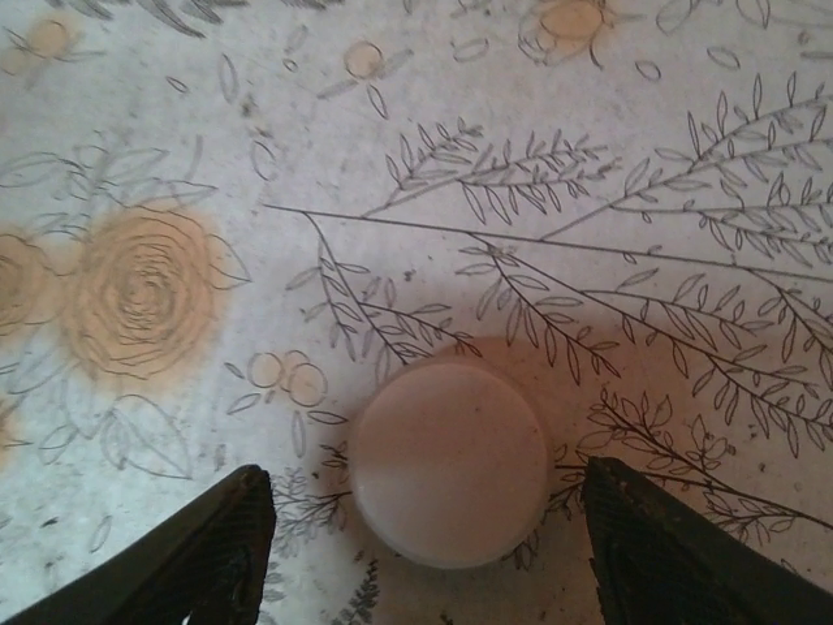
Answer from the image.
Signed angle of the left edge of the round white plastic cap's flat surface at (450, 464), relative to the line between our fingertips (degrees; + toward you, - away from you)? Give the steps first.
Normal (right, down, forward): x=-0.14, y=-0.17, z=-0.97
Line between the fingertips: x=1.00, y=-0.02, z=-0.02
Result: -7
